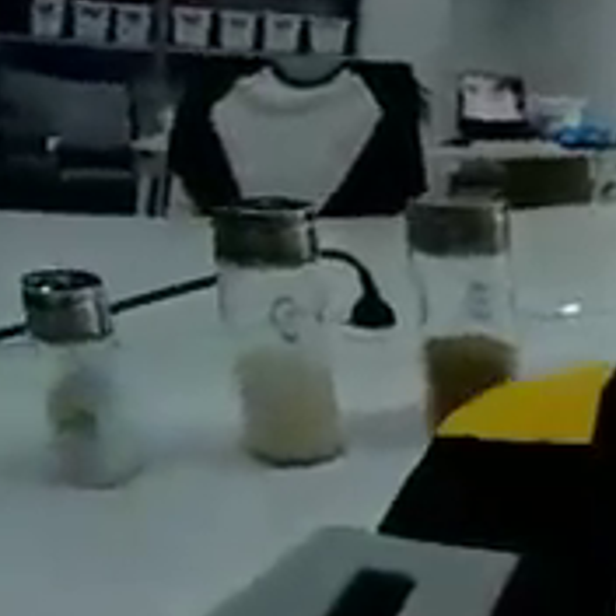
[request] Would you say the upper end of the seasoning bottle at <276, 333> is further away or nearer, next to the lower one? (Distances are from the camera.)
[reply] Nearer
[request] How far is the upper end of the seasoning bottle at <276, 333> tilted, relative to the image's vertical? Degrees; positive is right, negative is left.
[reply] -8
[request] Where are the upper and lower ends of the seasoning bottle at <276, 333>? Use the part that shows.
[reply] <263, 201> and <300, 464>
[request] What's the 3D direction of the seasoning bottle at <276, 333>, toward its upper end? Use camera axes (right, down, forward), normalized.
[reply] x=-0.07, y=-0.96, z=-0.25
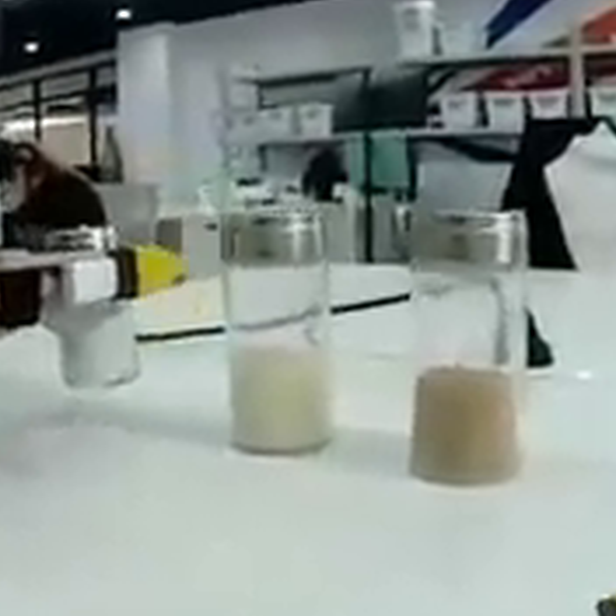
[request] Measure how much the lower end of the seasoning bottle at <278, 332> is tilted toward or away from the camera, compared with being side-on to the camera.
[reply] Away by 12°
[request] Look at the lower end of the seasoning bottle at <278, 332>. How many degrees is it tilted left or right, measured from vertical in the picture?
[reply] Right by 3°
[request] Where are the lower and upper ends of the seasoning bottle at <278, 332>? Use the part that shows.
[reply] <285, 454> and <271, 210>
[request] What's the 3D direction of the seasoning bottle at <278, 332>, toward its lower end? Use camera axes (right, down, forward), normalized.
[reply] x=0.05, y=0.98, z=0.18
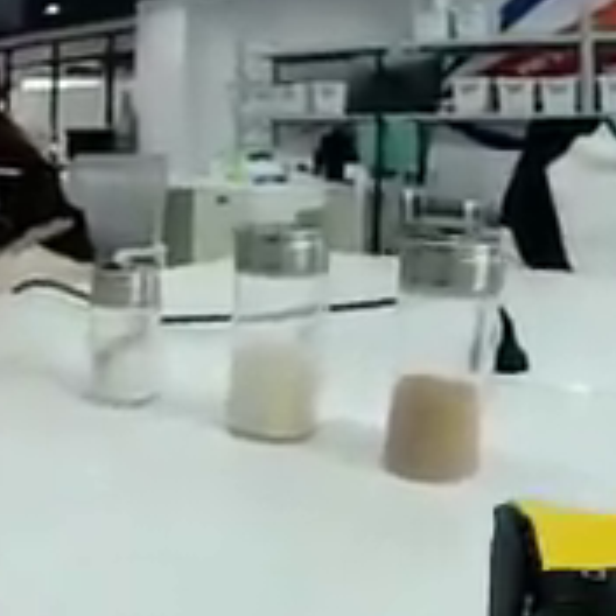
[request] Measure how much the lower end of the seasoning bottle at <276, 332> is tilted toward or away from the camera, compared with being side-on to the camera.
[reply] Away by 14°
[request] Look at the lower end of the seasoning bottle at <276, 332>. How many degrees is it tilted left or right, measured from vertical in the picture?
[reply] Left by 3°
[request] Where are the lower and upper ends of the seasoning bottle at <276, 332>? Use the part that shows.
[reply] <270, 439> and <281, 224>
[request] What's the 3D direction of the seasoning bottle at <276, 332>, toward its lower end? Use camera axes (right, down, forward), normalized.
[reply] x=-0.05, y=0.98, z=0.20
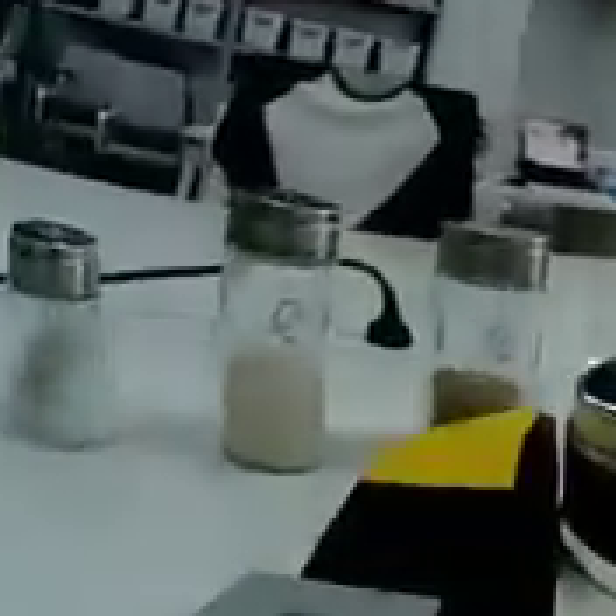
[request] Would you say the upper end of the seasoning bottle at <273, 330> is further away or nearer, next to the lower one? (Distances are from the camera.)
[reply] Nearer
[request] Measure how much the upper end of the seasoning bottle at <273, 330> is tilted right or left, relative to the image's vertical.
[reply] Right by 1°
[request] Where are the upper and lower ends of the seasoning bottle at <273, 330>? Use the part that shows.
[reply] <280, 189> and <277, 471>
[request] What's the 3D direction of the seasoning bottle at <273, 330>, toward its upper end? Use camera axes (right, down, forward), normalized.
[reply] x=0.07, y=-0.97, z=-0.25
